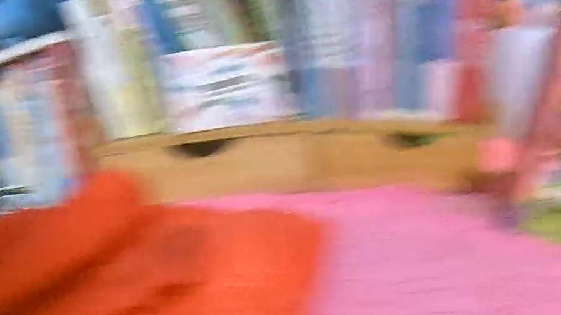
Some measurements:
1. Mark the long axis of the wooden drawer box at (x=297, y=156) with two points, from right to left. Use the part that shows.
(x=494, y=160) and (x=98, y=179)
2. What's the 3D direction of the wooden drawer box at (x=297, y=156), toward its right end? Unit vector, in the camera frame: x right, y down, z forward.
x=0.99, y=-0.09, z=0.09
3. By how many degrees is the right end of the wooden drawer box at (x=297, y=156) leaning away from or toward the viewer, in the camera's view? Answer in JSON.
{"direction": "away", "degrees": 8}
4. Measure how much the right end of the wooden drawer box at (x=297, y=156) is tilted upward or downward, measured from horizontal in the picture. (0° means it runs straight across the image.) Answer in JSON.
{"direction": "up", "degrees": 3}
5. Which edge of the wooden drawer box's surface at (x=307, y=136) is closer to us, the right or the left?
left
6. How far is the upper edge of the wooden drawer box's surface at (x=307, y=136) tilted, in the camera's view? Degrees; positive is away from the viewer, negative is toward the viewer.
-1
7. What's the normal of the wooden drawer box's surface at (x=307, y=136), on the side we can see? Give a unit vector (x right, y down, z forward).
x=0.09, y=0.06, z=-0.99
